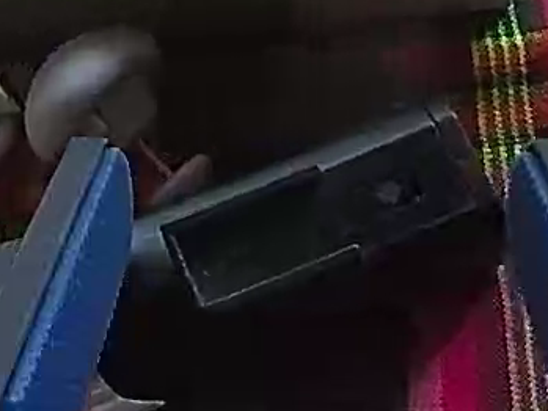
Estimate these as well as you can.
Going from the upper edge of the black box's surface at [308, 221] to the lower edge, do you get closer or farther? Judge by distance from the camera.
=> Closer
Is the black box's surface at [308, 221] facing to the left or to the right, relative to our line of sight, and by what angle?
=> 1 degree to the left
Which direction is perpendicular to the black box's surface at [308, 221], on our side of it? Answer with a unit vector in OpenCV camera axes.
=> (-0.04, -0.35, -0.94)
